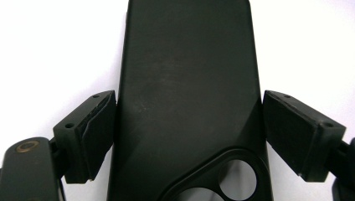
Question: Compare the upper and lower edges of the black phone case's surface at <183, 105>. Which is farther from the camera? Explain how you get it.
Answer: Normal (right, down, forward): (0.04, -0.24, -0.97)
Result: upper

